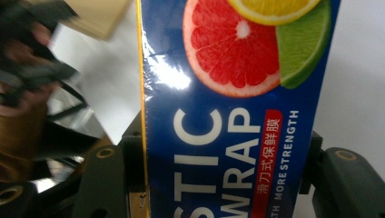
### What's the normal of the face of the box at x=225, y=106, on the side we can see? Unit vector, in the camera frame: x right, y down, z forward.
x=-0.05, y=0.31, z=-0.95

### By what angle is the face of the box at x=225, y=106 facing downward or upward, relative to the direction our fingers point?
0 degrees.

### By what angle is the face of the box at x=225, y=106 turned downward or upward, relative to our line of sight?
Downward by 18 degrees.

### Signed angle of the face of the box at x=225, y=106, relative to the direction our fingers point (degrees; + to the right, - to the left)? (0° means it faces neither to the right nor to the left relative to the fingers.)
-3

